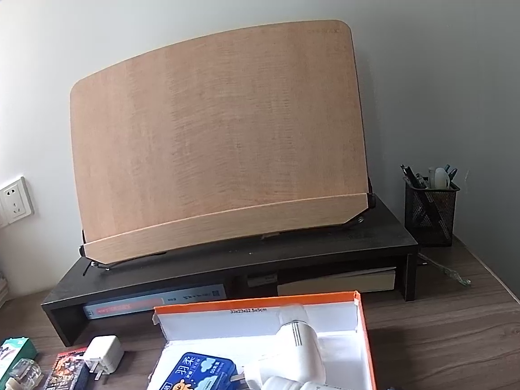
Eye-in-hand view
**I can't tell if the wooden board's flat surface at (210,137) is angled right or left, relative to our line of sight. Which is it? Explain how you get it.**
Normal (right, down, forward): x=-0.09, y=0.03, z=-1.00
Result: left

